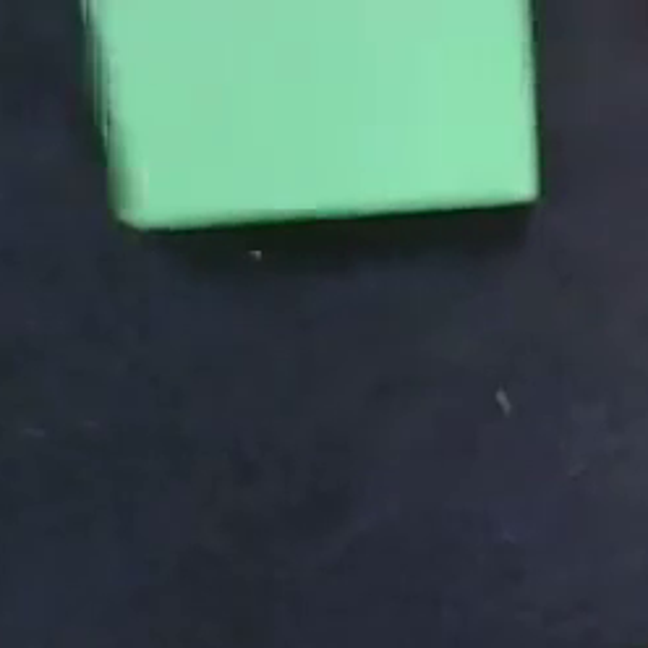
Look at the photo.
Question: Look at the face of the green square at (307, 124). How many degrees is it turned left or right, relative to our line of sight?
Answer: 6° left.

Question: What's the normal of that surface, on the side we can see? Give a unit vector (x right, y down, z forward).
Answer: [-0.10, 0.17, -0.98]

